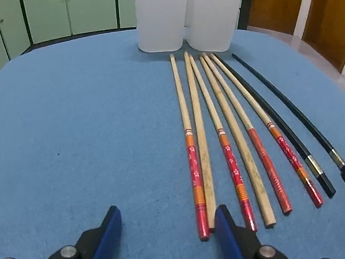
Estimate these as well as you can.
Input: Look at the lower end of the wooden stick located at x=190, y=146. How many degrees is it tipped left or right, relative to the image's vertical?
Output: right by 10 degrees
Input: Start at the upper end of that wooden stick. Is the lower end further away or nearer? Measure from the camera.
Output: nearer
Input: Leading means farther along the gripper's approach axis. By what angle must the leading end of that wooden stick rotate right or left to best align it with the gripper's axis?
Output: turn it right by 5 degrees
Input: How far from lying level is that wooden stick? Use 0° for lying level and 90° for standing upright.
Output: 0 degrees
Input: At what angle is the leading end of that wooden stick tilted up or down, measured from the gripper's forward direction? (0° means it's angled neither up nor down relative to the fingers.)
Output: up by 36 degrees
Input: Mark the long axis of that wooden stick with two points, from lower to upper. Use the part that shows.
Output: x=205, y=240 and x=172, y=54
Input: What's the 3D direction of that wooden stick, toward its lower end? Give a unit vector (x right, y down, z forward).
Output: (0.08, 0.68, -0.72)
